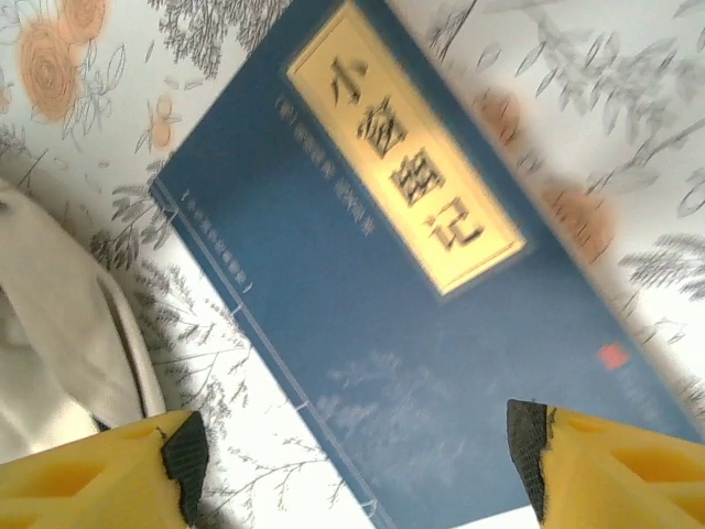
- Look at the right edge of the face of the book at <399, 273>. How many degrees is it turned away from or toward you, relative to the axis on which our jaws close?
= Toward me by 25 deg
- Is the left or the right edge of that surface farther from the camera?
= The left edge
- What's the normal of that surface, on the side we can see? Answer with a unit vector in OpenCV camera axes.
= x=-0.42, y=0.26, z=-0.87
